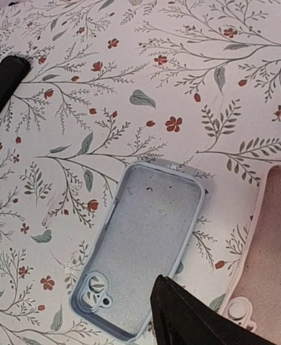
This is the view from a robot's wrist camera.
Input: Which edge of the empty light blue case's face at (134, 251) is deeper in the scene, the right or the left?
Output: The left edge
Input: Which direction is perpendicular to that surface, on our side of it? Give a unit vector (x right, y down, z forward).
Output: x=-0.27, y=-0.27, z=-0.92
